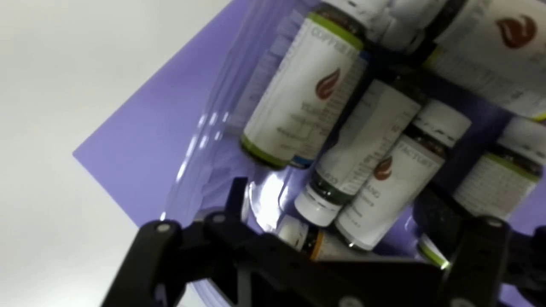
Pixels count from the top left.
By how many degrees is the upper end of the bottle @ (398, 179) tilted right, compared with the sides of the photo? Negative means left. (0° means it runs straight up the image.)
39

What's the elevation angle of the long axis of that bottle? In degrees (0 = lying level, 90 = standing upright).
1 degree

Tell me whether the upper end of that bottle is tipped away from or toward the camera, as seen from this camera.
toward

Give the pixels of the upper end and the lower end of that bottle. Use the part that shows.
(454, 109) and (347, 243)

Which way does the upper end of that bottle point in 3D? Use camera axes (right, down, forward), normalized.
(0.50, -0.81, -0.31)

